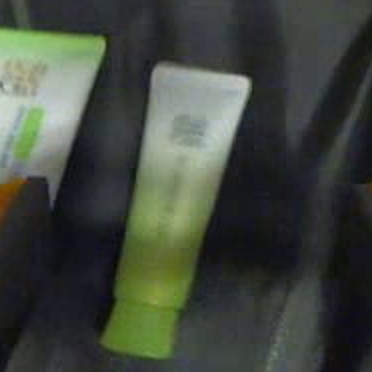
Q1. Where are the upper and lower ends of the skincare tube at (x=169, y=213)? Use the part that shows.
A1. (x=201, y=68) and (x=135, y=356)

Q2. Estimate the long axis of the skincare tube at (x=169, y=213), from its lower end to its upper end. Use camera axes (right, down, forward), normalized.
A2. (0.18, -0.97, 0.15)

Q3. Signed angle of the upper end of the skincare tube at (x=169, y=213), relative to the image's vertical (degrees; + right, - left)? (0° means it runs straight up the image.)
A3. 13

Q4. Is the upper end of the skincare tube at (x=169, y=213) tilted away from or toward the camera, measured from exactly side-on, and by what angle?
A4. away by 6°

